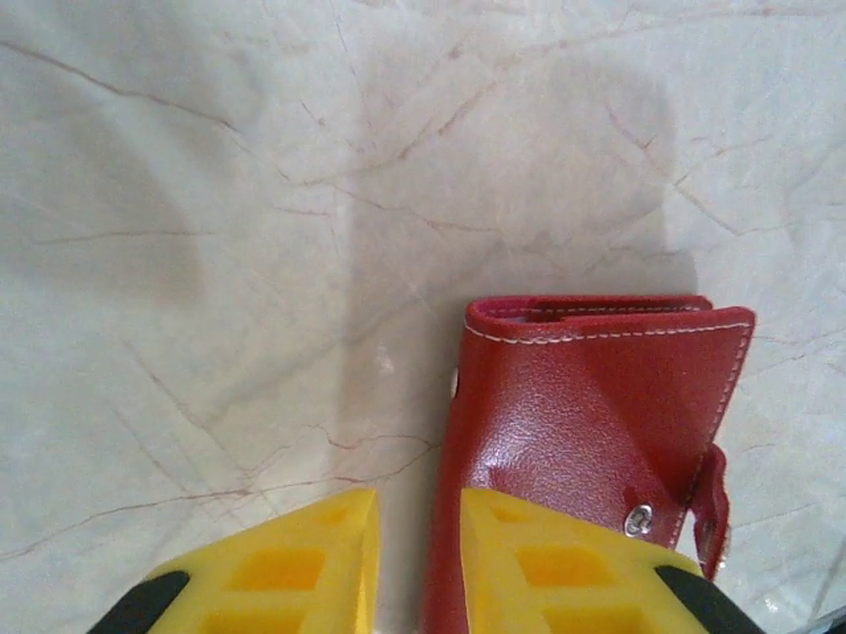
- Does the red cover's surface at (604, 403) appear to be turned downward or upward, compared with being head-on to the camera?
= Down.
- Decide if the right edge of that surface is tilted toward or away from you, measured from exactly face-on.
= Away.
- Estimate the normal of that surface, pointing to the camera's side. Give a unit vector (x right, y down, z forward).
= [0.35, 0.37, -0.86]
